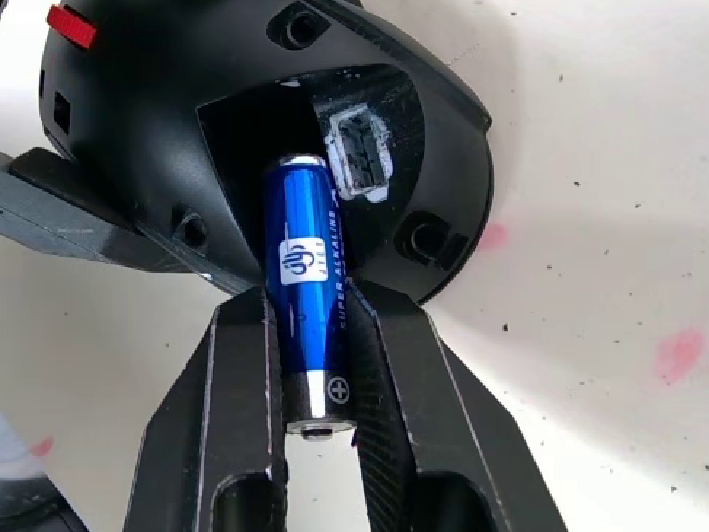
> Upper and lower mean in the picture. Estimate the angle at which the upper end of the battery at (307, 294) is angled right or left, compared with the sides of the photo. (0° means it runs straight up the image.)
Left by 4°
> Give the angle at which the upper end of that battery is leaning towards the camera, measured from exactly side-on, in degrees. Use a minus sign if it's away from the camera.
-26
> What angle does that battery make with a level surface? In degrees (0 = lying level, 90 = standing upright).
24°
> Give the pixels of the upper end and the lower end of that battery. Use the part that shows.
(298, 154) and (316, 438)
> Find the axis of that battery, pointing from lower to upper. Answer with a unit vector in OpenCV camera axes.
[-0.09, -0.89, 0.45]
